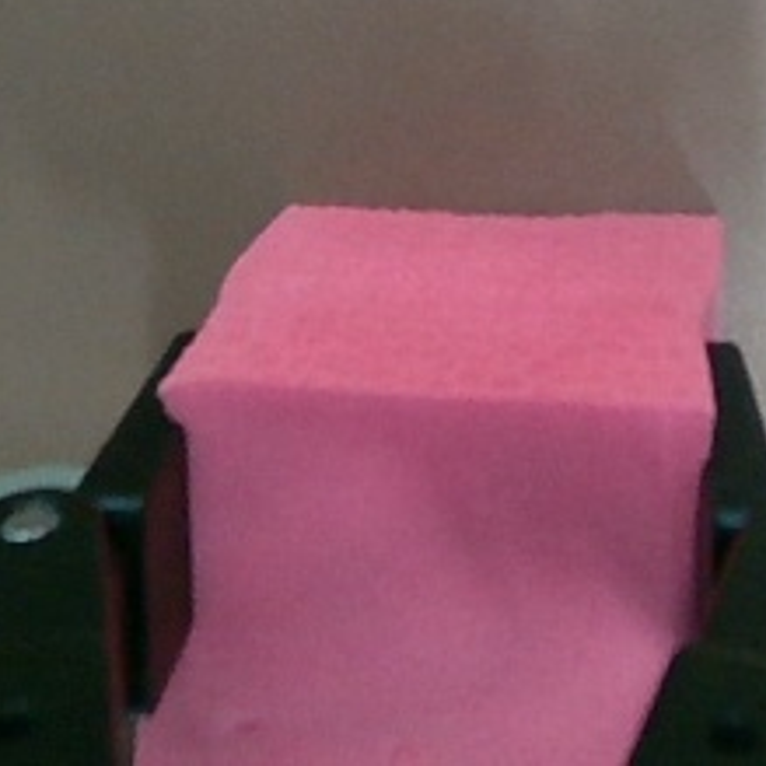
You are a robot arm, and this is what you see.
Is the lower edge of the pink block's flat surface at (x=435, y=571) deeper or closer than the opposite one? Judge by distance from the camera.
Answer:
deeper
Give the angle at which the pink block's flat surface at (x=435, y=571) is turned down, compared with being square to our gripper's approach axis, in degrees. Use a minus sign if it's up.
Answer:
2
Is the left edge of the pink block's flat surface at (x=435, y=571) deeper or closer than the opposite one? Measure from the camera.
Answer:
deeper
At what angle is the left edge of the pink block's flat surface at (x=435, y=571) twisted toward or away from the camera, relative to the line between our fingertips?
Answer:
away from the camera by 6 deg
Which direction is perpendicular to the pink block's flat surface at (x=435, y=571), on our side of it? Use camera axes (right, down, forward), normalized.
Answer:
x=-0.21, y=0.41, z=-0.89
